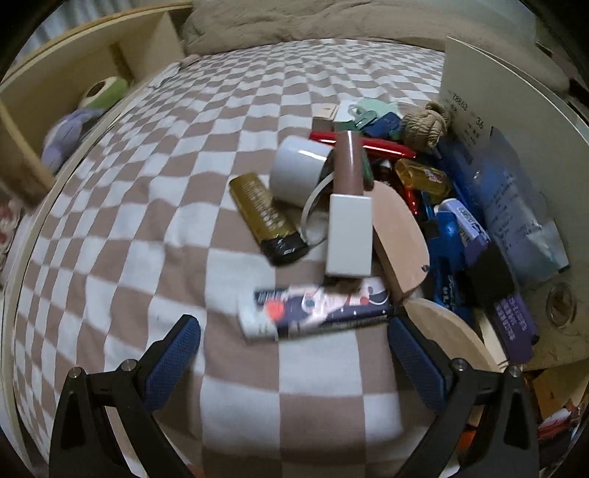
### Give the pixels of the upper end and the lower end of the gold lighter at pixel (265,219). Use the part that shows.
(238,174) and (292,263)

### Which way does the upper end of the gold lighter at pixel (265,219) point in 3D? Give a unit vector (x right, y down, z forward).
[-0.48, -0.72, 0.51]

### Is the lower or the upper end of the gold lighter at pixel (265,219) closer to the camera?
Lower

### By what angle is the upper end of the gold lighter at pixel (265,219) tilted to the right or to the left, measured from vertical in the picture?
32 deg left

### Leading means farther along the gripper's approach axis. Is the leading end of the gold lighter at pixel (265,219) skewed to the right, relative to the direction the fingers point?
No

